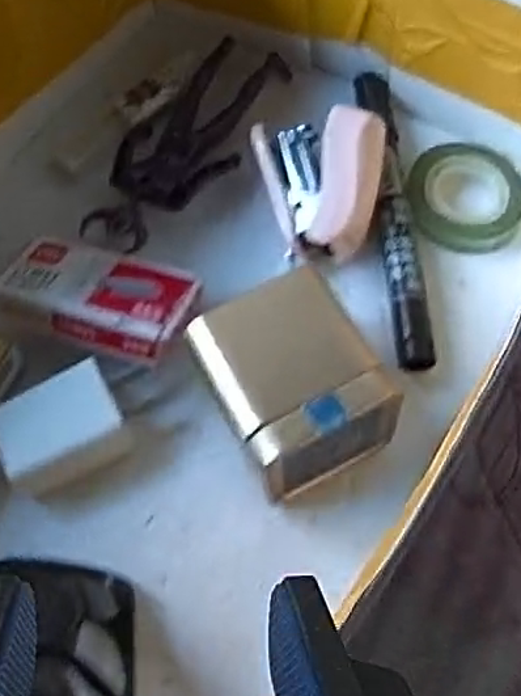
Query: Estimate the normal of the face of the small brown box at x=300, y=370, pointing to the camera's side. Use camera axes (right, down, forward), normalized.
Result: (-0.09, -0.43, -0.90)
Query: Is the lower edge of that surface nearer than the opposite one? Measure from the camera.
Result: Yes
